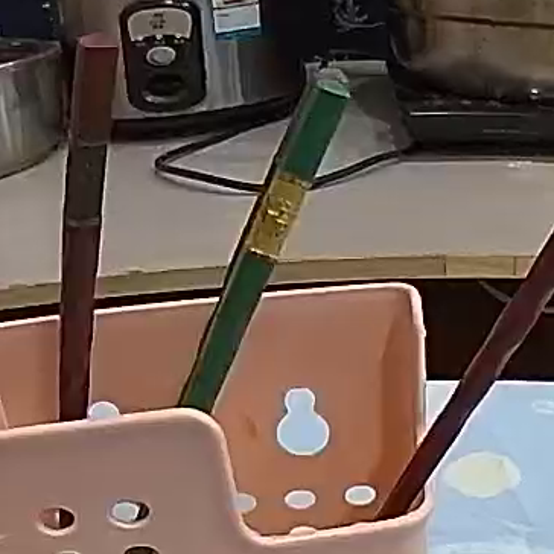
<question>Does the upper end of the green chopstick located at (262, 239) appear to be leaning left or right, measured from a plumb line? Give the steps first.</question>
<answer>Ends: upper (336, 71); lower (193, 410)
Axis, lower to upper (right, down, forward): [0.35, -0.84, -0.42]
Up: [-0.10, -0.92, -0.39]
Result: Right.</answer>
